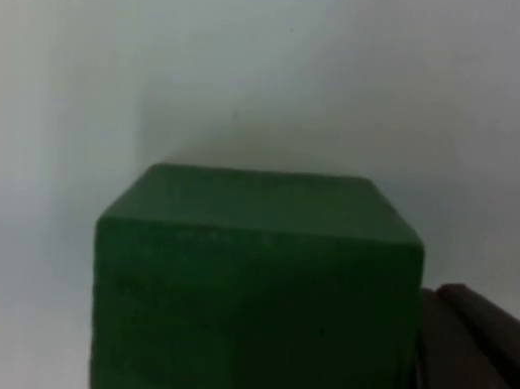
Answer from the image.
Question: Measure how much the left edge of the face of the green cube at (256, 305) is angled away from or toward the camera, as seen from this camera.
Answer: away by 2 deg

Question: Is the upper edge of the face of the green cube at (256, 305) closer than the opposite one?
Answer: yep

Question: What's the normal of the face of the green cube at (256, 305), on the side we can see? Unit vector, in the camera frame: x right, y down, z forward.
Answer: [-0.02, 0.13, -0.99]

